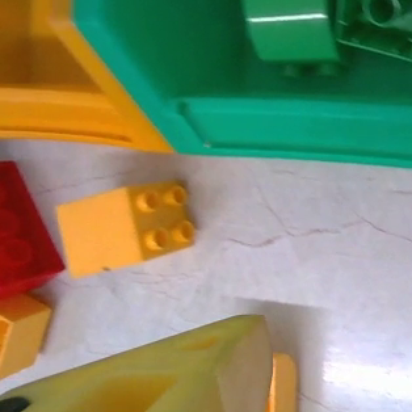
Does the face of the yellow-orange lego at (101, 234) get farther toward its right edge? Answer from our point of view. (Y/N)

N

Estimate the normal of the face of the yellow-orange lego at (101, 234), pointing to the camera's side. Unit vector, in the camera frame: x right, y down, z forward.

x=-0.59, y=0.12, z=-0.80

